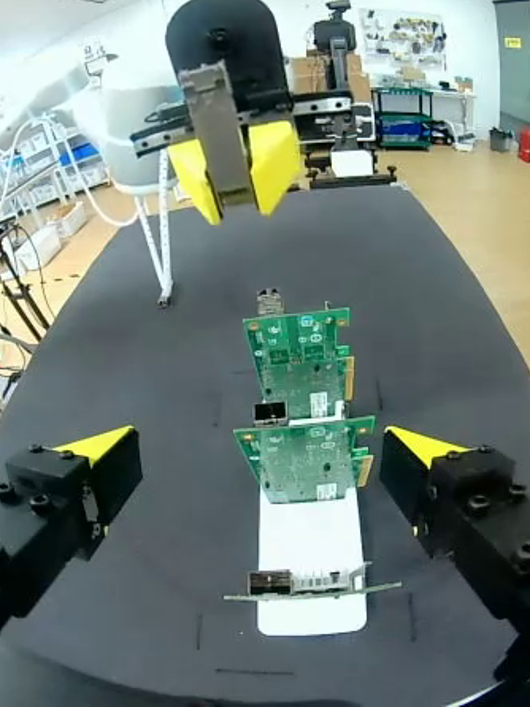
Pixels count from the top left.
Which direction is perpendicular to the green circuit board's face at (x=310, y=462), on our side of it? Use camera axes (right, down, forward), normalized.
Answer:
[-0.02, 0.74, -0.68]
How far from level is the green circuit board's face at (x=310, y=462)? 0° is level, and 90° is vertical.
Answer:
89°
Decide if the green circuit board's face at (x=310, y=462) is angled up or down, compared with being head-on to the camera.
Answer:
down
